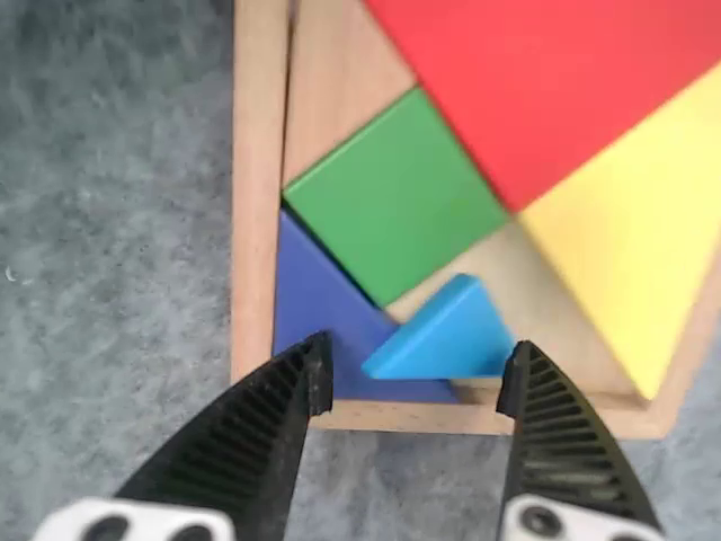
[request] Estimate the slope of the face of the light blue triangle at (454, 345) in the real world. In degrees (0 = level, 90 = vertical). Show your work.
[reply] Normal (right, down, forward): x=0.27, y=0.39, z=-0.88
Up: x=0.08, y=0.37, z=-0.93
Result: 12 deg
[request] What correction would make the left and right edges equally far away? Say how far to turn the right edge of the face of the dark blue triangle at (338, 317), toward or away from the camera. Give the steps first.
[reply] Normal (right, down, forward): x=0.04, y=0.40, z=-0.91
Result: 0 deg
